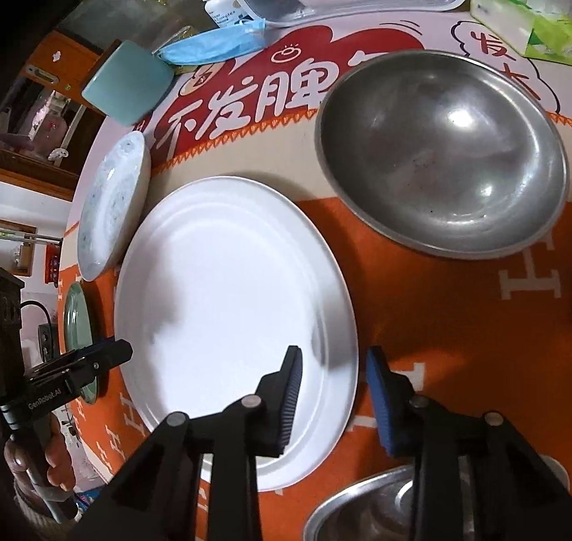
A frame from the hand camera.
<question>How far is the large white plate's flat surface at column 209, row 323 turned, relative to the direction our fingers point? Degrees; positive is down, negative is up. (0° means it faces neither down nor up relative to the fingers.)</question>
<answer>-17</answer>
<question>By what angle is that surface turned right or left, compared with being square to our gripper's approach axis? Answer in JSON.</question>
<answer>{"direction": "left", "degrees": 15}</answer>
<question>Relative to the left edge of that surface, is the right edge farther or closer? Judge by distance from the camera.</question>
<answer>Closer.</answer>
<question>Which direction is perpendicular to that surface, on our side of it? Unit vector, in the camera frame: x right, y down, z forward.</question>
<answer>x=-0.42, y=-0.09, z=-0.90</answer>
